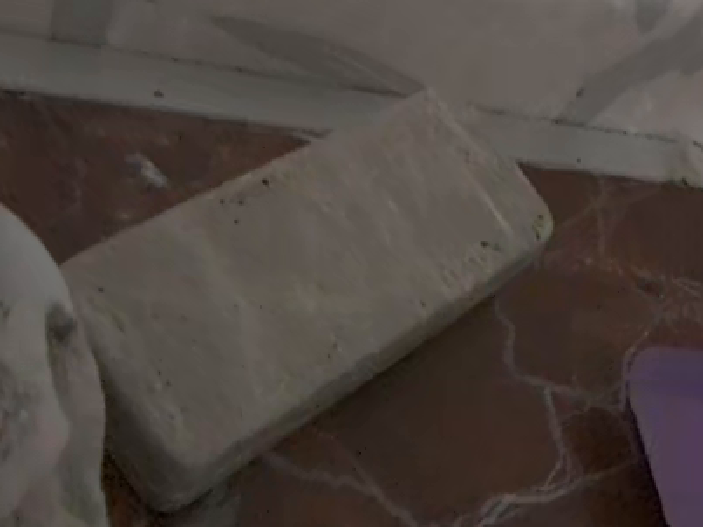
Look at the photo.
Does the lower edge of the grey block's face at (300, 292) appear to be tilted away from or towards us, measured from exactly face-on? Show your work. Normal (right, down, forward): x=0.35, y=-0.45, z=-0.82
Result: Towards us
